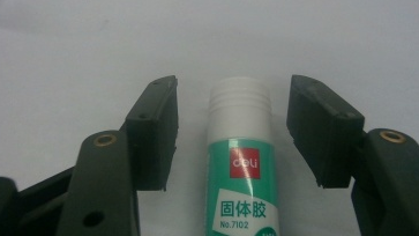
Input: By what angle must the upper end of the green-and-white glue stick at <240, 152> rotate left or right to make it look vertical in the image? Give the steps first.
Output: Ends: upper <238, 78>; lower <242, 235>
Result: Turn it 1° right
